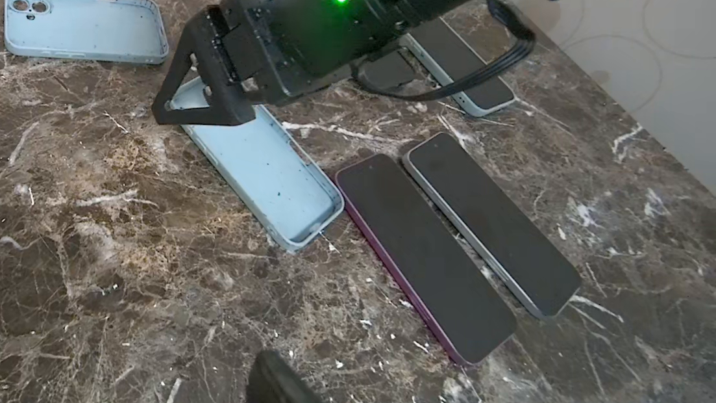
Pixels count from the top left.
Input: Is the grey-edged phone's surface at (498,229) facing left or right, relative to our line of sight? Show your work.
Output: Normal (right, down, forward): (0.61, -0.43, -0.66)
Result: Right
